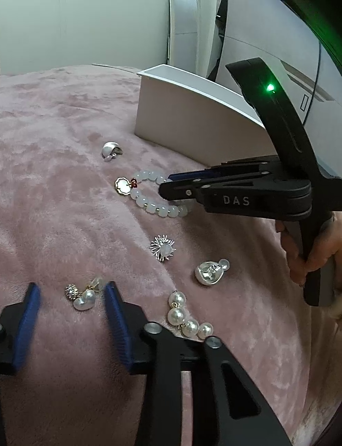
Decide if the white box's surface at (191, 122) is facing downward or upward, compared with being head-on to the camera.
down

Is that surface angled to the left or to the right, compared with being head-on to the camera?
left

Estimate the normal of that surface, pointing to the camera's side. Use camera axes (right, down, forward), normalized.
(-0.29, 0.73, -0.62)

